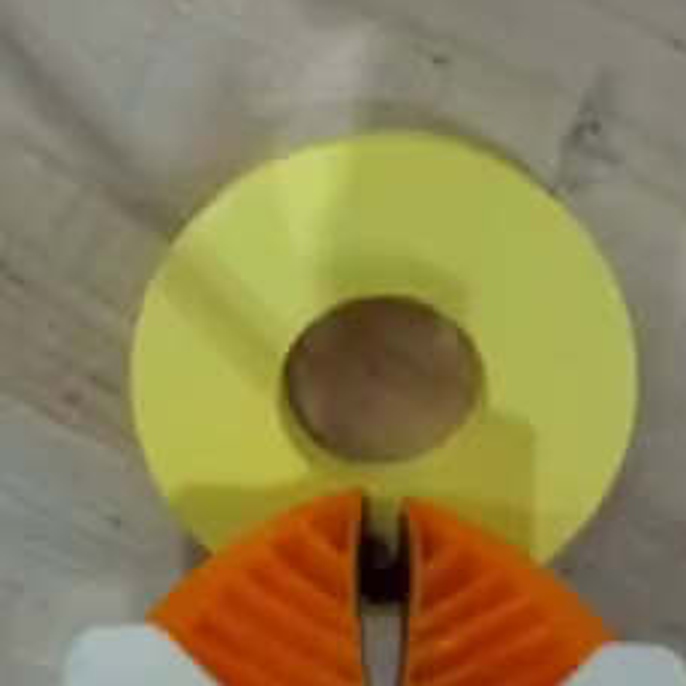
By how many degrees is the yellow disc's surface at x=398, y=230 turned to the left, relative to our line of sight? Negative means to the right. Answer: -3
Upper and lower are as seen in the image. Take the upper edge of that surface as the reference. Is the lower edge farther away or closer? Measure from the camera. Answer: farther away
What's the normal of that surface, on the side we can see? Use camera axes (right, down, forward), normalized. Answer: (0.00, 0.27, -0.96)
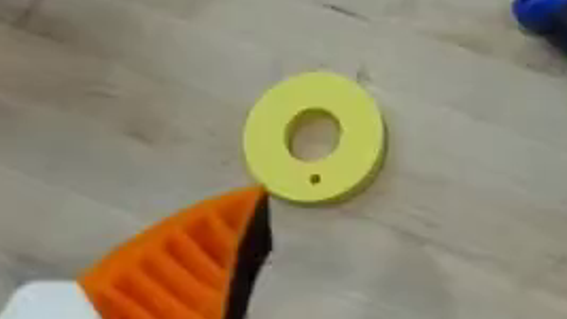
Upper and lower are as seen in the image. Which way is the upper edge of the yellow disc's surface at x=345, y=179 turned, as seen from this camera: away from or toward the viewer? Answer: away from the viewer
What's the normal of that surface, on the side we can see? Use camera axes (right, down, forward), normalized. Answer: (-0.24, -0.36, -0.90)
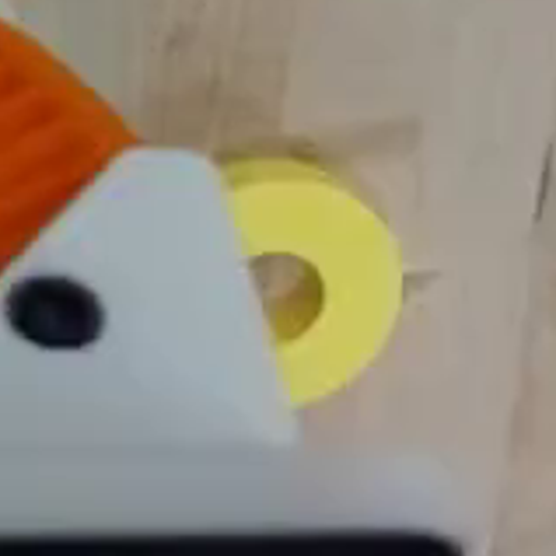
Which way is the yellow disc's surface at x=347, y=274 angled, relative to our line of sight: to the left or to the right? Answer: to the right
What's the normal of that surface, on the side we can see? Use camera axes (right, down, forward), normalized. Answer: (0.39, 0.48, -0.79)
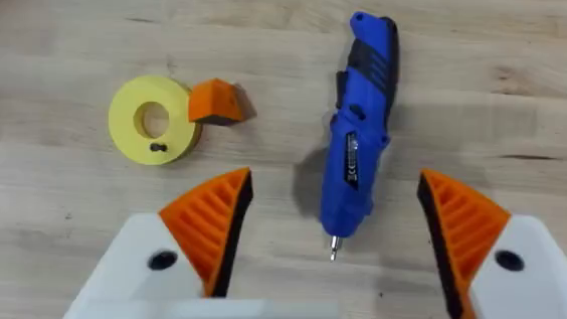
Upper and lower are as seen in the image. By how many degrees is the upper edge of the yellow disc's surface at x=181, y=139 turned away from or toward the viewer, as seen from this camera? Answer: 0 degrees
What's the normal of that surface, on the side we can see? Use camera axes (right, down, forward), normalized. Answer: (-0.19, 0.05, -0.98)
